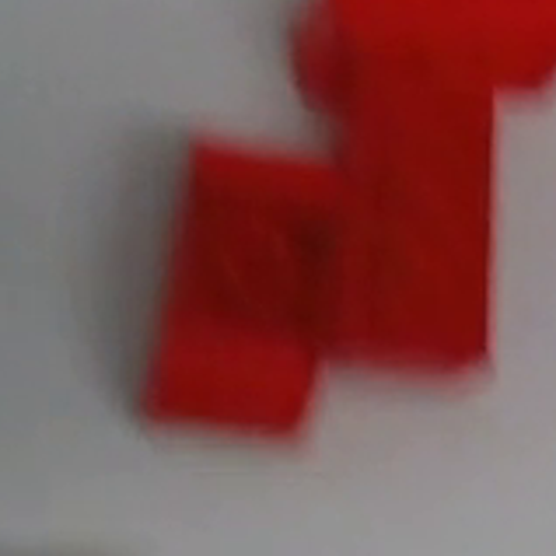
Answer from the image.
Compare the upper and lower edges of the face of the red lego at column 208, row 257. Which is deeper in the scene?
the upper edge
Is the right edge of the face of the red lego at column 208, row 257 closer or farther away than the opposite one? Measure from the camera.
farther away
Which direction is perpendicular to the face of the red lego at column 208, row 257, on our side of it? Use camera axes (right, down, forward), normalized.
[0.32, -0.35, -0.88]
